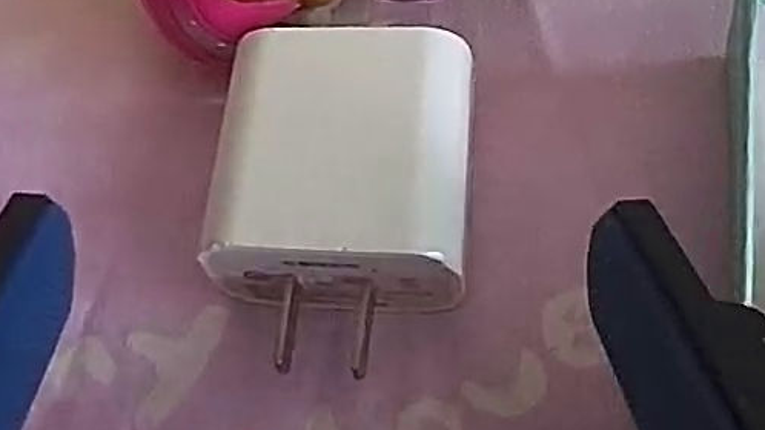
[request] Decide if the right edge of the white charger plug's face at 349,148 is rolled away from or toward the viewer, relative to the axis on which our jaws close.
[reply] Toward the viewer
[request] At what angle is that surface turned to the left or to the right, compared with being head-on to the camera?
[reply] To the left by 8°
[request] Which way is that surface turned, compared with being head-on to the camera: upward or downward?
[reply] Upward
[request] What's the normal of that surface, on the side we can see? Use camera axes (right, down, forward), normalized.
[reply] (-0.09, -0.40, -0.91)
